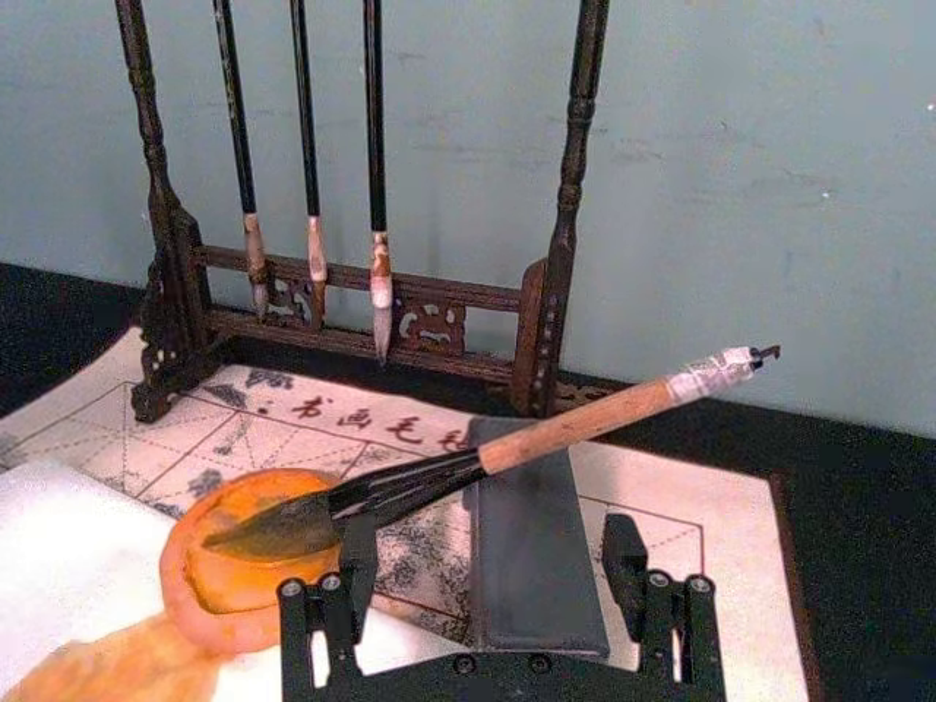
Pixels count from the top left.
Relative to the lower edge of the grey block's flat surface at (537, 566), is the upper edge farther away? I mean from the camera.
Yep.
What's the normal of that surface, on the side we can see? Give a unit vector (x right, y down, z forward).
x=0.00, y=-0.88, z=-0.47
